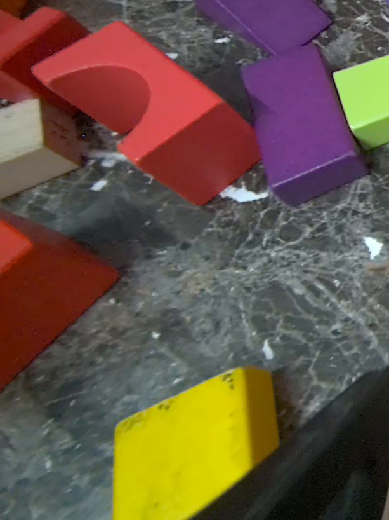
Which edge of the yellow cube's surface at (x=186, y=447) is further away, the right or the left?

left

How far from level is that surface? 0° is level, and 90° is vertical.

1 degree

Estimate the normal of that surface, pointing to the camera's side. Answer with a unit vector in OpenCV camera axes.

x=-0.56, y=-0.37, z=-0.74

